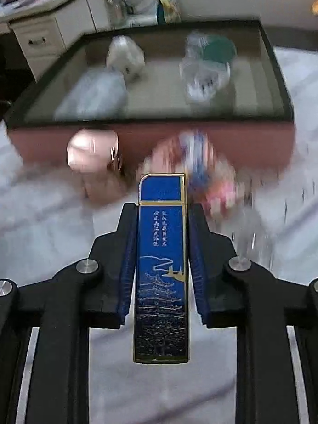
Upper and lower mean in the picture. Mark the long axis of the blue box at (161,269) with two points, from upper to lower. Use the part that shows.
(164,174) and (159,363)

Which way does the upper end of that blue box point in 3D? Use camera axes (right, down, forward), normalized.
[0.03, -0.94, 0.34]

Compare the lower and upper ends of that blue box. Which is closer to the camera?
lower

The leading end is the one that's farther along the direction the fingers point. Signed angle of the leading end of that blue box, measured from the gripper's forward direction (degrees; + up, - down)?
41

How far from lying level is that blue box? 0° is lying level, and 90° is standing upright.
13 degrees

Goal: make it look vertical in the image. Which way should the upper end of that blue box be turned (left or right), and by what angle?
turn it left by 2 degrees

